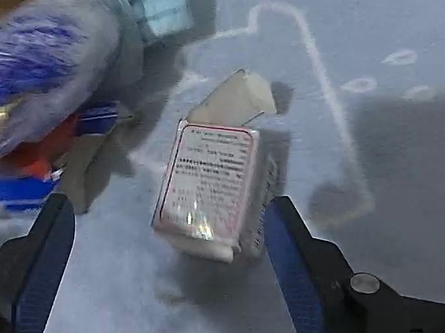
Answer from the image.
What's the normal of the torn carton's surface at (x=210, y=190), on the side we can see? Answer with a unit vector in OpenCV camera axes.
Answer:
x=-0.16, y=-0.28, z=-0.95
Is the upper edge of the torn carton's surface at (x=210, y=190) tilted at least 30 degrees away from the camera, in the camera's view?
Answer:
Nope
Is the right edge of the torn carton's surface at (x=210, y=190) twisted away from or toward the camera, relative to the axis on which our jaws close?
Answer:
Toward
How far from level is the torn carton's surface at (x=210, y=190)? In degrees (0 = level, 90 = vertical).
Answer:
4 degrees
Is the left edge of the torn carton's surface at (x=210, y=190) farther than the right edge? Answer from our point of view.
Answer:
Yep
